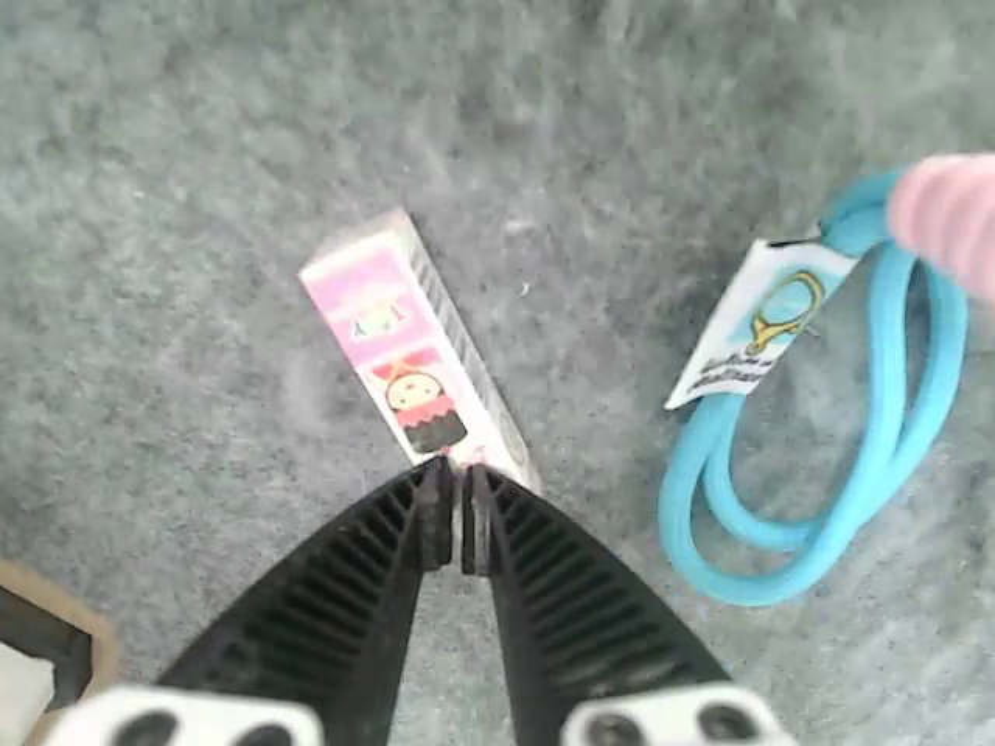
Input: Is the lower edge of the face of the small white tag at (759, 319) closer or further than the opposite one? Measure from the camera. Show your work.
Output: Normal (right, down, forward): [0.13, 0.68, -0.72]
Result: Further
